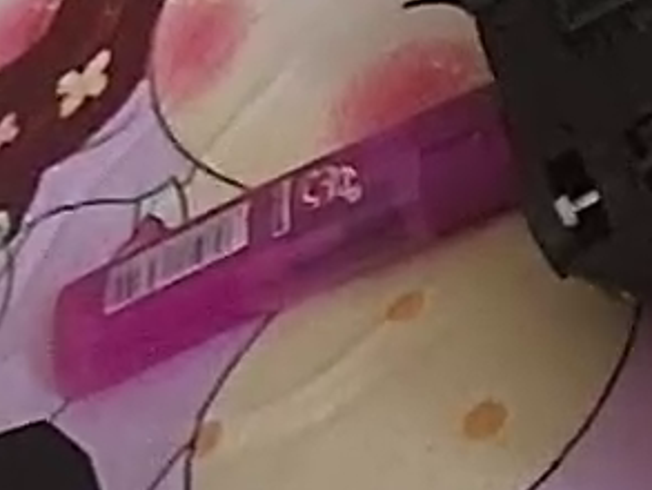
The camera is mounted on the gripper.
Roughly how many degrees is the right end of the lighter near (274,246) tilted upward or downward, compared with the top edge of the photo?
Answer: 25 degrees up
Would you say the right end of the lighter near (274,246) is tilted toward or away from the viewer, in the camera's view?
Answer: Toward
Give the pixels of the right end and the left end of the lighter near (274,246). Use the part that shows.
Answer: (512,142) and (45,362)
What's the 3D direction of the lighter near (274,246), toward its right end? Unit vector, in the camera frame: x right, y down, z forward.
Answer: x=0.86, y=-0.35, z=-0.36
